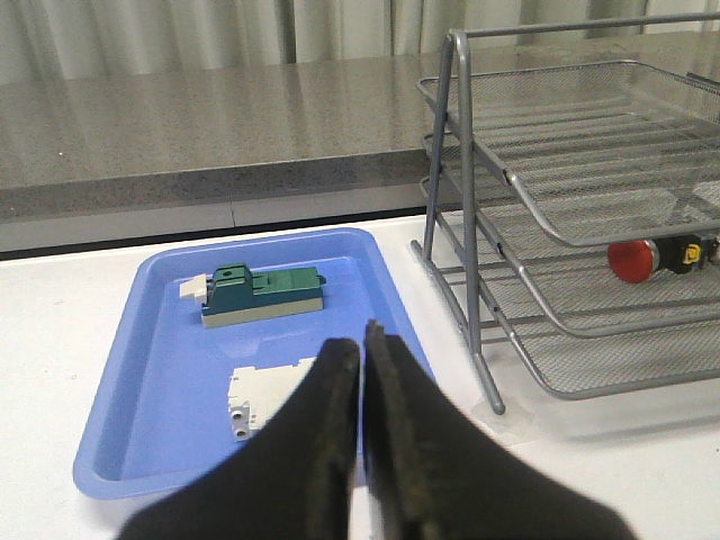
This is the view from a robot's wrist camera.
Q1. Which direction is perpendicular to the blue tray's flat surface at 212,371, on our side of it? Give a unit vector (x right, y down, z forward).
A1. [-0.05, -0.84, -0.53]

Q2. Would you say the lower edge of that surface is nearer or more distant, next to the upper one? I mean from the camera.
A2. nearer

